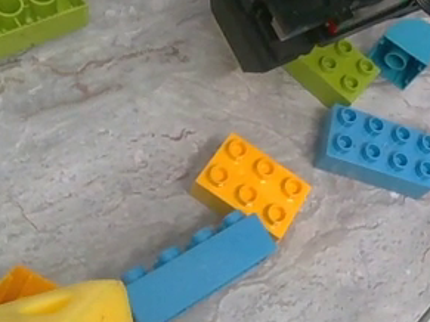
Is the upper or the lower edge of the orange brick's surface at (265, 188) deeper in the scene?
Upper

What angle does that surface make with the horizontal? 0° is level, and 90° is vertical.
3°

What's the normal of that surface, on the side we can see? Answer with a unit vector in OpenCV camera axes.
x=0.15, y=-0.34, z=-0.93

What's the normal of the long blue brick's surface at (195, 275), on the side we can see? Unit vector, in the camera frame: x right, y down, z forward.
x=0.19, y=-0.33, z=-0.92

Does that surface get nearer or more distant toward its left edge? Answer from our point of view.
Nearer

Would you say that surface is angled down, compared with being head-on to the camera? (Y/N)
N

